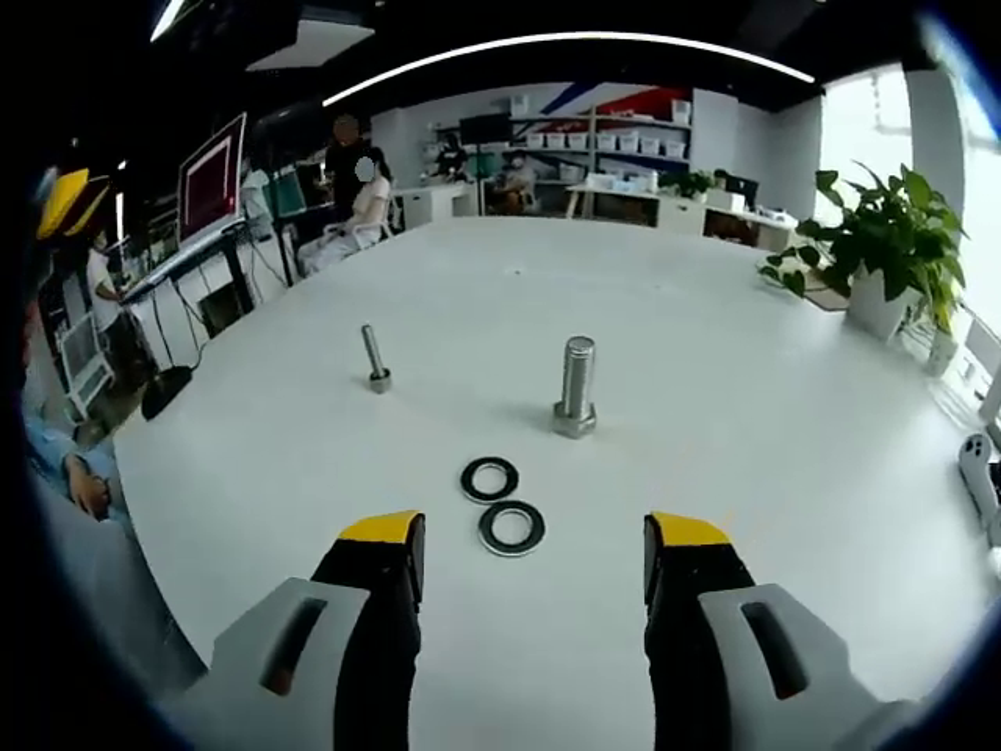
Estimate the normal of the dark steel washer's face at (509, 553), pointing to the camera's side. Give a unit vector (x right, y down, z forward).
(-0.05, -0.82, -0.57)
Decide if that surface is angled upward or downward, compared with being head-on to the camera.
Up
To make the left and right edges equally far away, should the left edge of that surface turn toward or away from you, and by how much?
Turn it toward me by 3°
